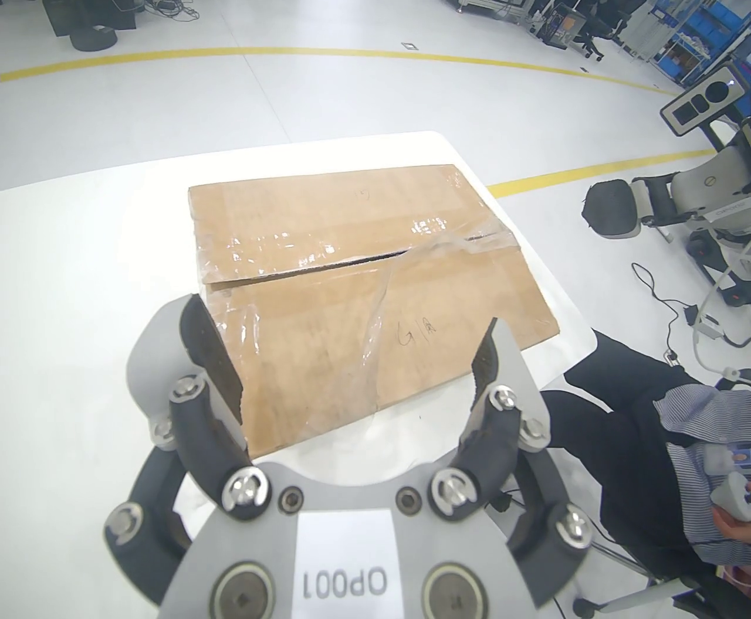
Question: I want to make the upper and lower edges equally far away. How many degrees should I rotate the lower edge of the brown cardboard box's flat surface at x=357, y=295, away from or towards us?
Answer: Turn it away from us by 26°.

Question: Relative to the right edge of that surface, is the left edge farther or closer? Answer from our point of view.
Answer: Closer.

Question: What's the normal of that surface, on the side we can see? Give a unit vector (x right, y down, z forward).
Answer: x=0.30, y=-0.38, z=-0.88

